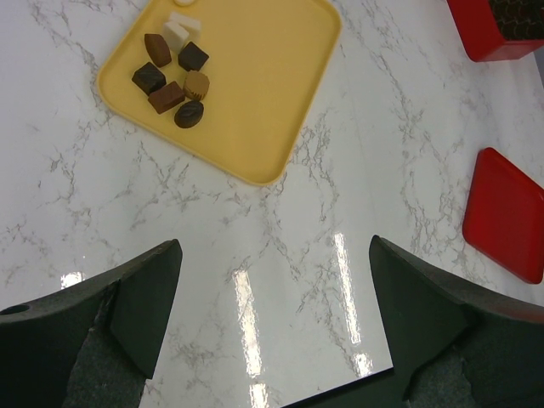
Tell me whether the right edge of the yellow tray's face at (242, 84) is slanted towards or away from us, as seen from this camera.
away
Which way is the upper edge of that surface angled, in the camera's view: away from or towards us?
away
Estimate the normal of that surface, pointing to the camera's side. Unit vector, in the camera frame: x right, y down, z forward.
(0.39, -0.19, -0.90)
